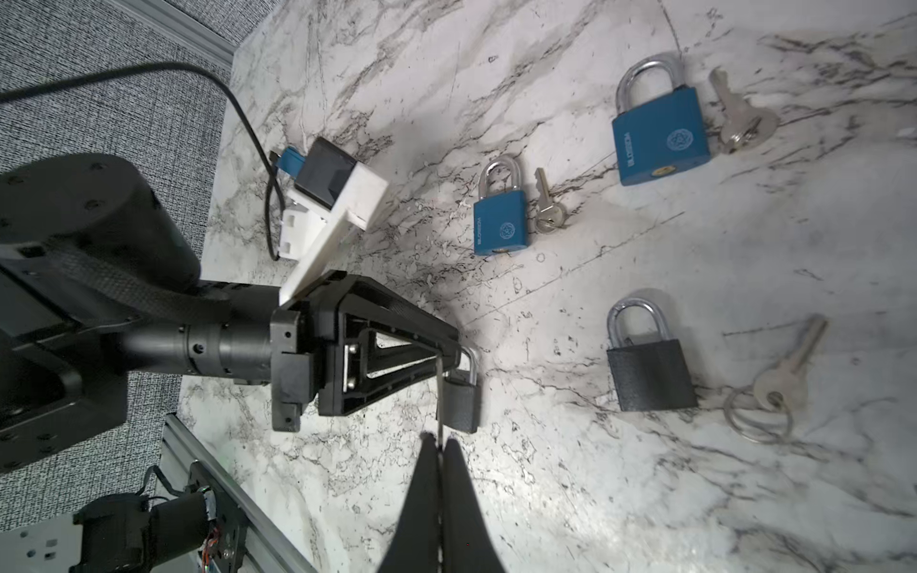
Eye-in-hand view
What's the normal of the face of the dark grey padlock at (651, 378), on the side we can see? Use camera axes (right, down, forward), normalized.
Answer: x=-0.61, y=-0.16, z=-0.78
